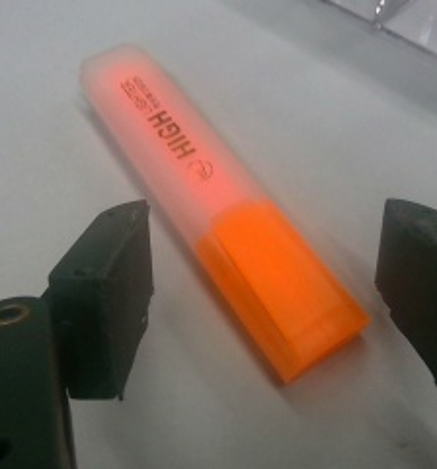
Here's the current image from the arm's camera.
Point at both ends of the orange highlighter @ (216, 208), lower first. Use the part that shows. (327, 357) and (99, 50)
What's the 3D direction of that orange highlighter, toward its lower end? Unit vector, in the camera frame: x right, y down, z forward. x=0.52, y=0.73, z=-0.45
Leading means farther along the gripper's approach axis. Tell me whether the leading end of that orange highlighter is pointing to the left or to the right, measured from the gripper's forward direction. left
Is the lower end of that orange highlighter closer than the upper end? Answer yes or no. yes
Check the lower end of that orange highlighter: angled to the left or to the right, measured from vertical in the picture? right
